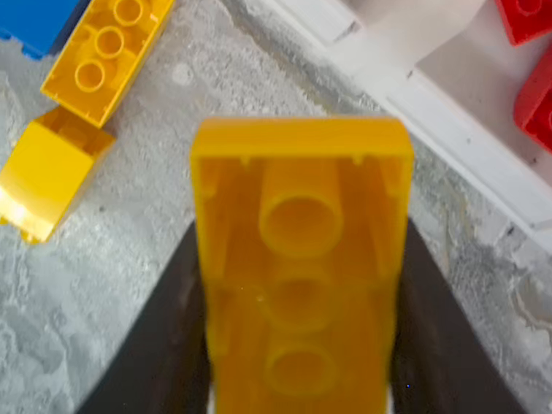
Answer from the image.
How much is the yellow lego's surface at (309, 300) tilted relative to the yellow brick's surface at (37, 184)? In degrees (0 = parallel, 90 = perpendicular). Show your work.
Normal (right, down, forward): [-0.02, 0.64, -0.76]
Other normal: [0.03, 0.36, -0.93]
Result: 19°
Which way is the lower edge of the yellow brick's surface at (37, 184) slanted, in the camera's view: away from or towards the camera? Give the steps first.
Normal (right, down, forward): [0.03, 0.36, -0.93]
Result: away
